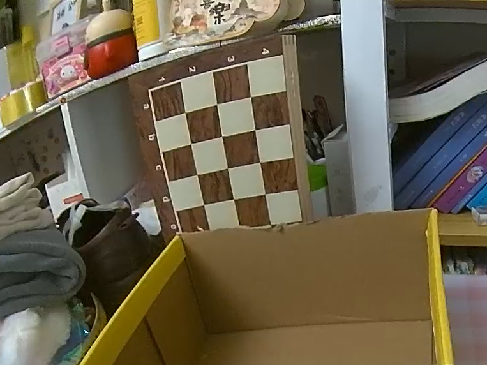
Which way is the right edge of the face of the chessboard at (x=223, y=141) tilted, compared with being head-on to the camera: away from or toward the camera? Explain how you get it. Normal (right, down, forward): [-0.31, 0.30, -0.90]
Result: toward
